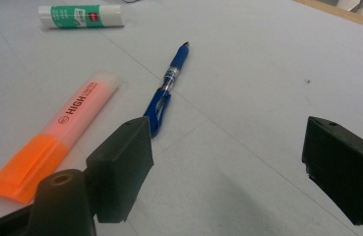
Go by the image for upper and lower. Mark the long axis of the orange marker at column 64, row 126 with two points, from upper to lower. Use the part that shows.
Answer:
column 110, row 71 and column 4, row 197
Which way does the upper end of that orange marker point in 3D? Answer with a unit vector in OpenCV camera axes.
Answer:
x=0.26, y=-0.73, z=0.64
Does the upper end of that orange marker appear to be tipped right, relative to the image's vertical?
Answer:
yes
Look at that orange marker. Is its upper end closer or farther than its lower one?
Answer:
farther
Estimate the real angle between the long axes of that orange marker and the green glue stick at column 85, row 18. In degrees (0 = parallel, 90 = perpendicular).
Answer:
72°
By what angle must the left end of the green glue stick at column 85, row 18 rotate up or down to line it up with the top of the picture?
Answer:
0°
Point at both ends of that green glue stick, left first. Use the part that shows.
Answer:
column 39, row 18 and column 124, row 17
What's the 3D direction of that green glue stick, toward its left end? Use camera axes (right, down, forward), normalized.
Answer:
x=-1.00, y=0.06, z=-0.01
